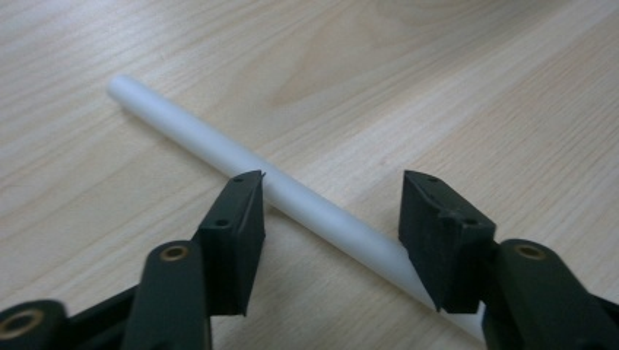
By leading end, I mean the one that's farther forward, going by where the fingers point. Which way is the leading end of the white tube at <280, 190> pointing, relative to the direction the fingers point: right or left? left
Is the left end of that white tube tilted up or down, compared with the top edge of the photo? up
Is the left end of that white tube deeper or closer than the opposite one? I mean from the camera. deeper
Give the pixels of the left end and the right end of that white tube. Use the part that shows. <111, 81> and <440, 293>
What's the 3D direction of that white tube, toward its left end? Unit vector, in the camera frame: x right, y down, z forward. [-0.83, -0.52, 0.20]
